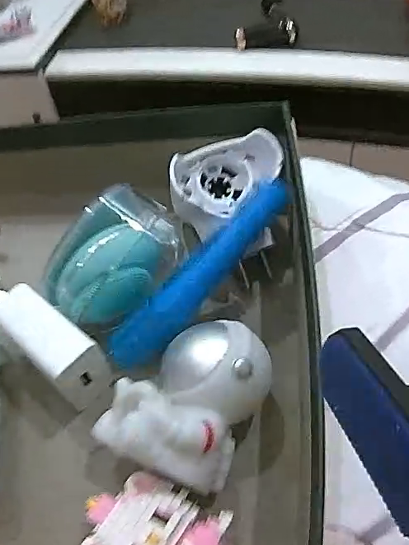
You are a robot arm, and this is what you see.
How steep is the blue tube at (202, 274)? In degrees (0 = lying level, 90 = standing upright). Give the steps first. Ends: upper (284, 178); lower (116, 367)
Axis, lower to upper (right, down, forward): [0.65, -0.73, 0.23]
Up: [-0.09, -0.55, -0.83]
Result: 9 degrees
